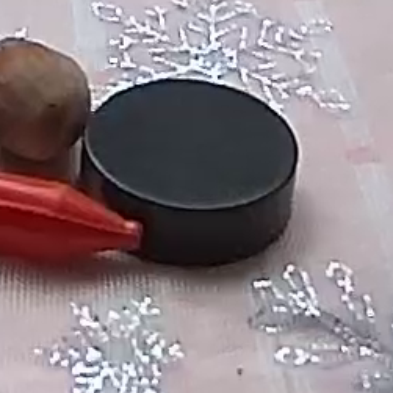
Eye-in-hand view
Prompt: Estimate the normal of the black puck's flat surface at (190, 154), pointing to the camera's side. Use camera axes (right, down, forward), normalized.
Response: (0.10, -0.75, -0.65)

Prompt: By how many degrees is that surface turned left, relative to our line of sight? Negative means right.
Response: -8

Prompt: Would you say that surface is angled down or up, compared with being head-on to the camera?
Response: Up.

